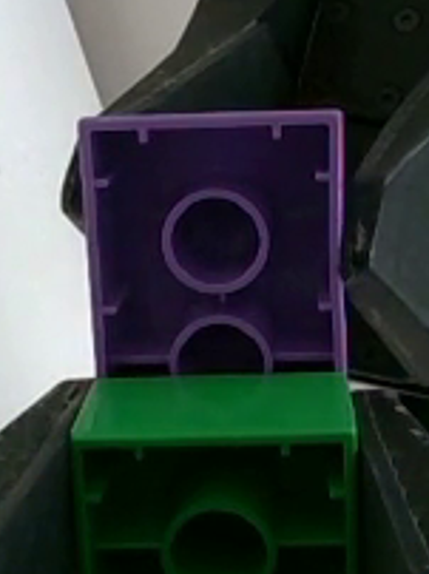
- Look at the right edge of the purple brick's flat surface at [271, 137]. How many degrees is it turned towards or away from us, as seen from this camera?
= 1° towards us
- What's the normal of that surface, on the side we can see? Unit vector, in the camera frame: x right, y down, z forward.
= (-0.06, 0.24, -0.97)
